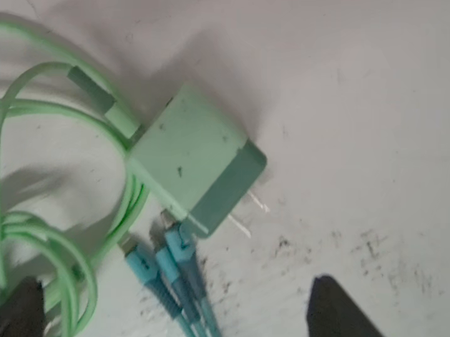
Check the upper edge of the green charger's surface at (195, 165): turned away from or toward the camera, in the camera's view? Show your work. Normal (right, down, forward): [0.14, 0.18, -0.97]
Result: toward the camera
